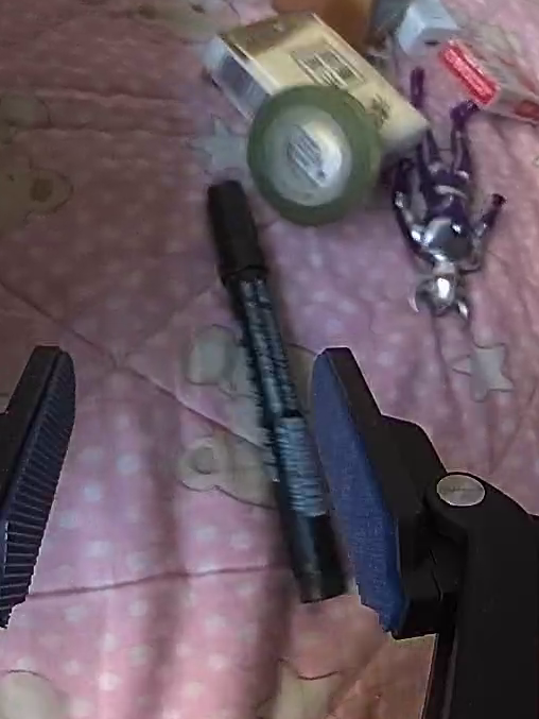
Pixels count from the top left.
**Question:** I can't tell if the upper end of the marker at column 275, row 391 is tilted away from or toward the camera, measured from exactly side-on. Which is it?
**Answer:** Away from the camera.

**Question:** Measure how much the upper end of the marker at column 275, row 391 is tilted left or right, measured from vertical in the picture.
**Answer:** 14° left.

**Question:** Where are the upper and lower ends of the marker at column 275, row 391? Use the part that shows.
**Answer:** column 221, row 182 and column 326, row 598

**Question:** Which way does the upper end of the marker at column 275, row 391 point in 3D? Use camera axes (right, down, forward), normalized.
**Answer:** x=-0.24, y=-0.93, z=0.29

